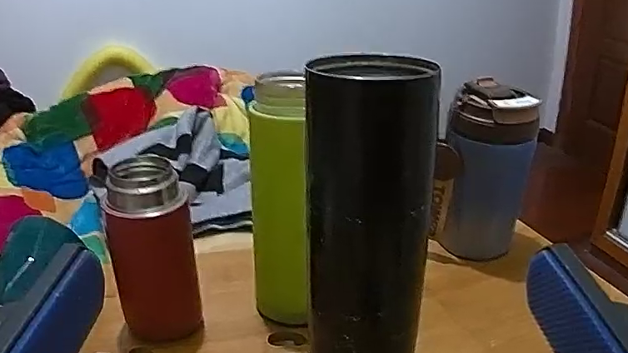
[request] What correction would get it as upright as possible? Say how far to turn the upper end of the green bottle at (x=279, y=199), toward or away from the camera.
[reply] Turn it 2° toward the camera
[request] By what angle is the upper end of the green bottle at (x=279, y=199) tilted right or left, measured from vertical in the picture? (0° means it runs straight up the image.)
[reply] 3° left
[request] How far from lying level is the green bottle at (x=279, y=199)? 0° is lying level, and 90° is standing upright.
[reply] 88°
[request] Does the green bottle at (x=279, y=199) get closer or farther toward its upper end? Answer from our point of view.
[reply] Closer
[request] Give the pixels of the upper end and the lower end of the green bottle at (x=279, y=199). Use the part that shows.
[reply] (x=274, y=72) and (x=285, y=325)
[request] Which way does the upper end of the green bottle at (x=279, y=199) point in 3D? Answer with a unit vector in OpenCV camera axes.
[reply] [-0.02, -0.93, -0.37]
